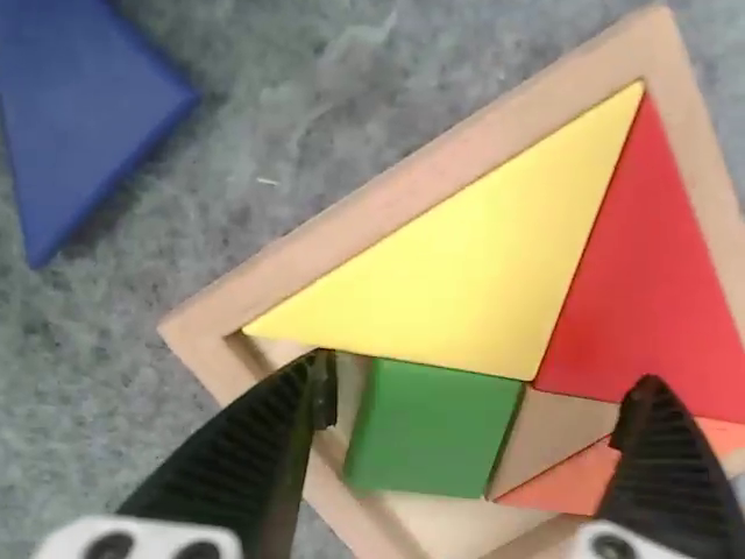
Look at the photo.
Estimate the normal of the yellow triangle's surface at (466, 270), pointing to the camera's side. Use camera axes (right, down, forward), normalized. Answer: [0.10, 0.33, -0.94]
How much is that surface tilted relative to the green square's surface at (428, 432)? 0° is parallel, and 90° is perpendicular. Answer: 1°
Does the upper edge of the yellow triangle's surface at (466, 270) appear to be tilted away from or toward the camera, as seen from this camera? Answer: toward the camera
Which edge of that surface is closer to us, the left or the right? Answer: the left edge
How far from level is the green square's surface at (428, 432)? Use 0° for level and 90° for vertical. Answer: 1°
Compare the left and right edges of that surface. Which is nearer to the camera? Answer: the left edge
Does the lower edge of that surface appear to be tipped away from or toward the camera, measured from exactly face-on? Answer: away from the camera
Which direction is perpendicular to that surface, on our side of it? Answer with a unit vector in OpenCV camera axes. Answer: [0.12, 0.33, -0.94]
